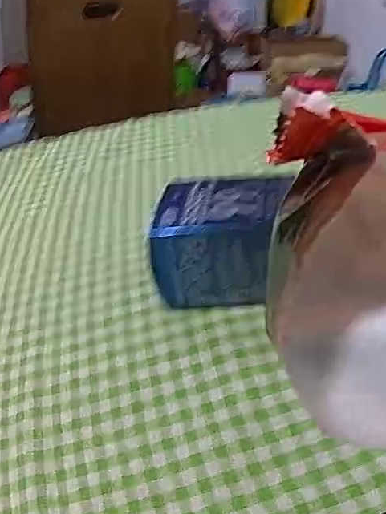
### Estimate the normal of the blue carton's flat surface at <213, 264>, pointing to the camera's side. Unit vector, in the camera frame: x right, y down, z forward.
[-0.16, 0.62, -0.77]

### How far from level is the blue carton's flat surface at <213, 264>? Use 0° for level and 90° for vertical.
89 deg.

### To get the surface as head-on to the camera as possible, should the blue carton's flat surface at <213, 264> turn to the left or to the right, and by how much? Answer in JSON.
{"turn": "right", "degrees": 10}

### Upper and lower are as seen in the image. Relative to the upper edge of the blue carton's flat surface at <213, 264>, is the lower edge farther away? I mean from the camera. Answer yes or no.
Yes.

